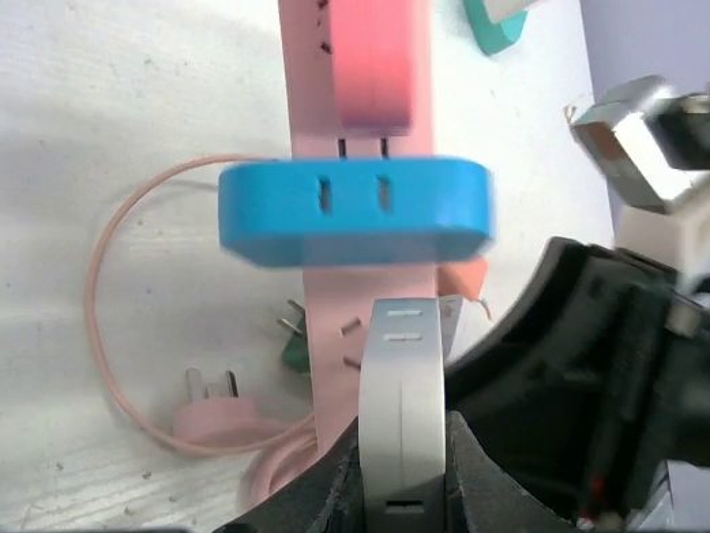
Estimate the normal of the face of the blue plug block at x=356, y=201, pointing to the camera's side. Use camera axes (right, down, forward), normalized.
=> x=-0.14, y=-0.04, z=-0.99
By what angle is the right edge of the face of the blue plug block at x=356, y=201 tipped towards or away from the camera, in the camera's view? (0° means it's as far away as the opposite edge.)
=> Towards by 8 deg.
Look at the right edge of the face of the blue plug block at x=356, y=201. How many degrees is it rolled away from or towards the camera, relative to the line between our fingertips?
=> 0 deg.
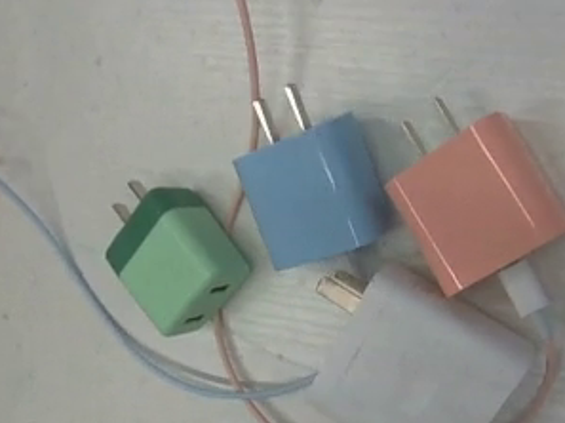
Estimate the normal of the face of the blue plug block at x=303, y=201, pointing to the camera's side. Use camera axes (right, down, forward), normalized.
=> x=-0.55, y=0.07, z=-0.83
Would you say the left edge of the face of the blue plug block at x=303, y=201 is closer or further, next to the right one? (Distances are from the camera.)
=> Further.
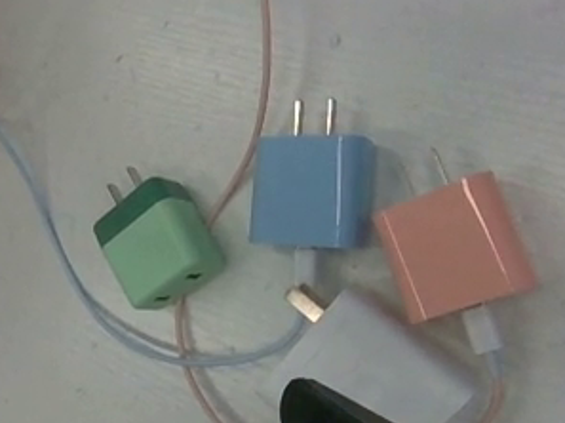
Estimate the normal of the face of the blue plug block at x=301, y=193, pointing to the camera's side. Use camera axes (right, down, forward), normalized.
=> x=-0.43, y=-0.08, z=-0.90
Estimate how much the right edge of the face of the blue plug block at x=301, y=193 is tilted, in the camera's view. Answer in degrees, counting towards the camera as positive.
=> 24
